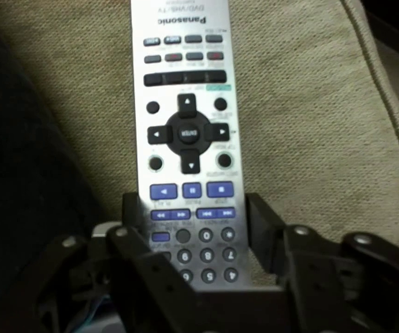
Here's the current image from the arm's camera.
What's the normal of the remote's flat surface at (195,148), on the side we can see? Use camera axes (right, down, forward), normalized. [0.15, -0.11, -0.98]
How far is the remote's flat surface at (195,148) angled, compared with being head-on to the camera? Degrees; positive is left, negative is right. -8
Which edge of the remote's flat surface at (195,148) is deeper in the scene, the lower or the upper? upper
